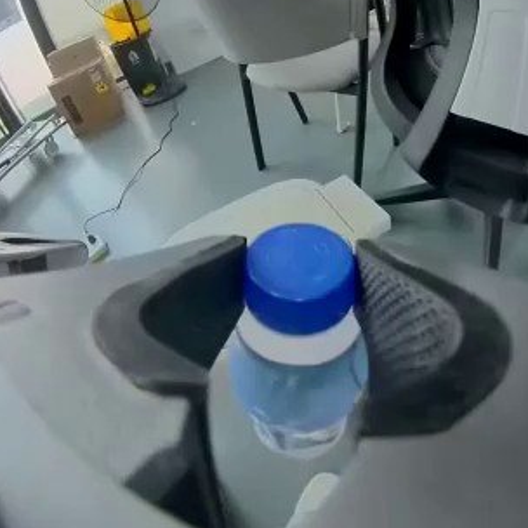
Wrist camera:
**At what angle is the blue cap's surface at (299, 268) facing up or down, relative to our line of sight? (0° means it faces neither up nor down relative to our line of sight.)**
23° up

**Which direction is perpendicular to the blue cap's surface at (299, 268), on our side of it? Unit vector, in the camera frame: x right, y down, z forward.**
x=-0.12, y=-0.40, z=-0.91

